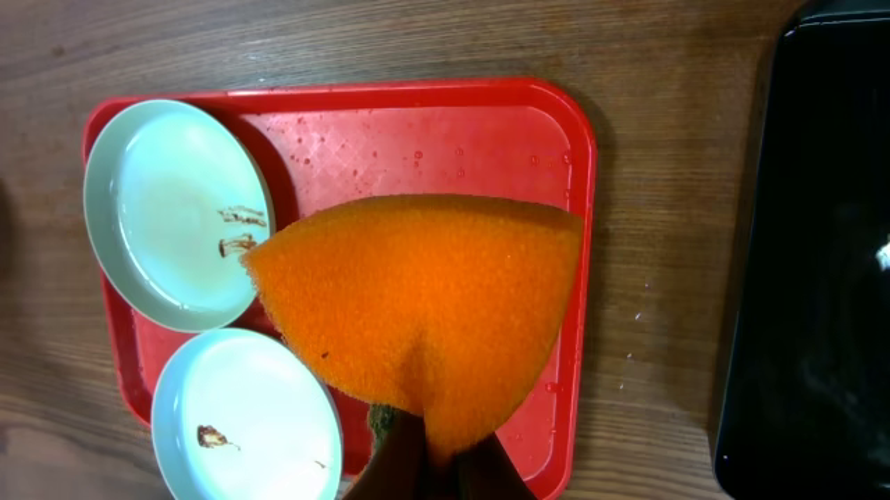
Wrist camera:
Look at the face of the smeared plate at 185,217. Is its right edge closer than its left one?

Yes.

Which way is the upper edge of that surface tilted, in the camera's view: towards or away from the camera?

Towards.

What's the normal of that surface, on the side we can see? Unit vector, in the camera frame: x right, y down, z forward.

(-0.27, 0.20, -0.94)

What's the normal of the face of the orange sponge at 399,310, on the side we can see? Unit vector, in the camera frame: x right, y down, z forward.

(-0.17, 0.01, -0.99)

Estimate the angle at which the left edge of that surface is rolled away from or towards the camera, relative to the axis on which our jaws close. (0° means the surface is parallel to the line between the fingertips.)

Away by 10°.

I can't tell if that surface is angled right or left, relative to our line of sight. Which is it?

Left.

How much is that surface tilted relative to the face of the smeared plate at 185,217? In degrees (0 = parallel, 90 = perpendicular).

12°.

